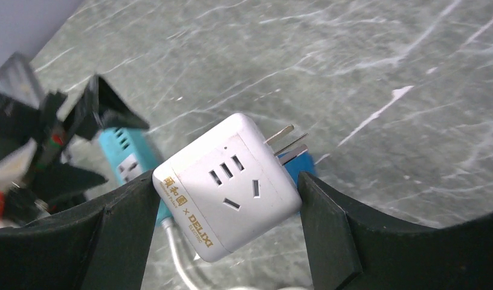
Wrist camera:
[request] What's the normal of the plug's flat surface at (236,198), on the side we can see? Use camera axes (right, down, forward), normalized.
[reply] [-0.07, 0.05, -1.00]
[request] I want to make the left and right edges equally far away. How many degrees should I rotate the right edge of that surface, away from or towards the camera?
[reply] turn it 6 degrees away from the camera
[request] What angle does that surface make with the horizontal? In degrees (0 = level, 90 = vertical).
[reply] 19 degrees
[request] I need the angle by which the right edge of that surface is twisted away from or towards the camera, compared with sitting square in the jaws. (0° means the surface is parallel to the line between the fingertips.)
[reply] 4 degrees towards the camera
